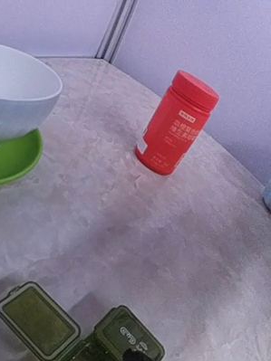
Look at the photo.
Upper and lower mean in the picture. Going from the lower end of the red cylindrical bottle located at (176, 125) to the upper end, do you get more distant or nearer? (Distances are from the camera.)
nearer
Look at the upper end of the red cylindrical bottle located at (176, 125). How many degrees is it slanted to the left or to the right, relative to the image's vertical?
29 degrees to the right
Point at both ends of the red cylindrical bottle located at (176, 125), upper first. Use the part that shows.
(200, 80) and (150, 169)
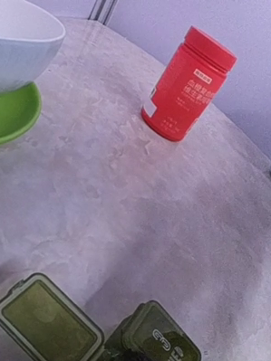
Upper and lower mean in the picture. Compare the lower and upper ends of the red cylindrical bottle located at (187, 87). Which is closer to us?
the upper end
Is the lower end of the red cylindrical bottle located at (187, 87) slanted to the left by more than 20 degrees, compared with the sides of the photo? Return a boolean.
true
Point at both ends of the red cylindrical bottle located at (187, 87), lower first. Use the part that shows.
(157, 132) and (216, 41)
